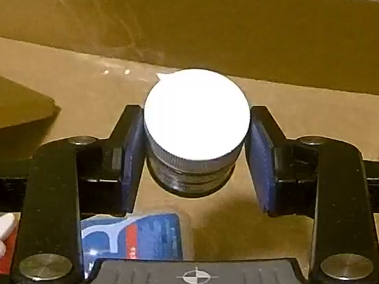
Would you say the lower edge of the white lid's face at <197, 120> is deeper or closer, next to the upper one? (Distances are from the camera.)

Closer

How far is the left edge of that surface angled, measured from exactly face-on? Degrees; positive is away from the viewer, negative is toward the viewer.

-1

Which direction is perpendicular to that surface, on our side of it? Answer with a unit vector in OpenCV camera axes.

(0.00, -0.46, -0.89)

